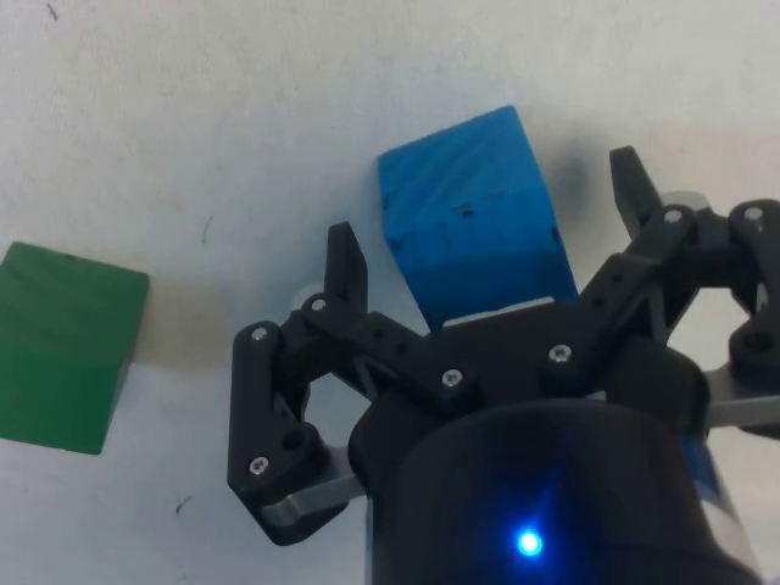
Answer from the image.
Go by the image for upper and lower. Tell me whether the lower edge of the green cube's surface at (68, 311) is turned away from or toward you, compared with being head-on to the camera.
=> Toward me
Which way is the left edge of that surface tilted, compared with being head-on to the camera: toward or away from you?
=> Toward me
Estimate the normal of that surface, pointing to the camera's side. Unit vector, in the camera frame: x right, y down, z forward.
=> [0.37, -0.72, -0.59]
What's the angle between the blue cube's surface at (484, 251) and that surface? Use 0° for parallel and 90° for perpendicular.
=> 87°
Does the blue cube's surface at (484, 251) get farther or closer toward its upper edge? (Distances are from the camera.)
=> Closer
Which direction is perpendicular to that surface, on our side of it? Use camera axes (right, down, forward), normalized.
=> [0.02, 0.60, -0.80]
